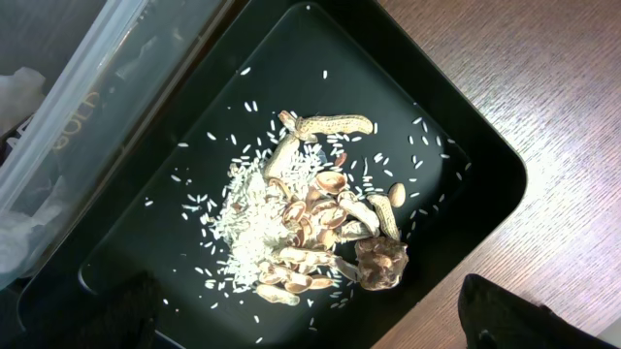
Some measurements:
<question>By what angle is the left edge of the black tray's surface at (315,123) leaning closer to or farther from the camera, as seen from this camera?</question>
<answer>4° closer</answer>
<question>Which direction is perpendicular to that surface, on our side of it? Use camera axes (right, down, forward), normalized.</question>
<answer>[0.06, 0.22, -0.97]</answer>
